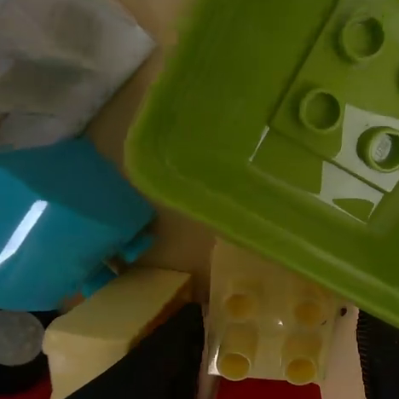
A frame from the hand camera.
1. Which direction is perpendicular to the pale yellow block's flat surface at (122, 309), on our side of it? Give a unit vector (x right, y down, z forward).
(0.10, -0.97, -0.22)
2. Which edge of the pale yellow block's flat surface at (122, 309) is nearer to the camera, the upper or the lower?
The lower edge.
